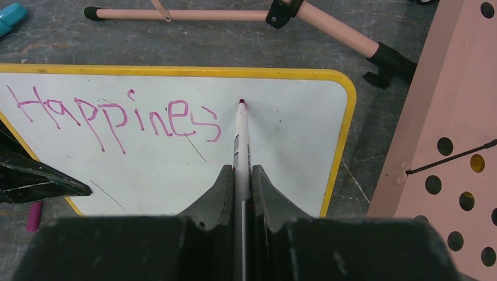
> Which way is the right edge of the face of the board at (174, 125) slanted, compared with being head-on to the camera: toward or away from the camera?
toward the camera
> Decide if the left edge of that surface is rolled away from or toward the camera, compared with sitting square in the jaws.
away from the camera
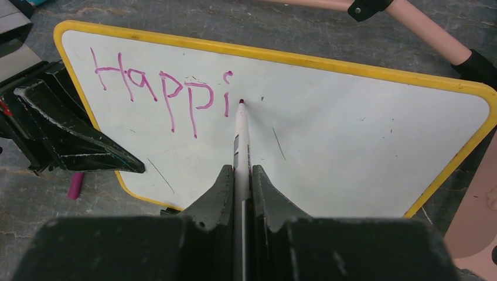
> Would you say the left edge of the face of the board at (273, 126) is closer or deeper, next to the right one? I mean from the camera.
deeper
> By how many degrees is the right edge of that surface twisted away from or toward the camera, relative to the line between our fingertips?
14 degrees toward the camera
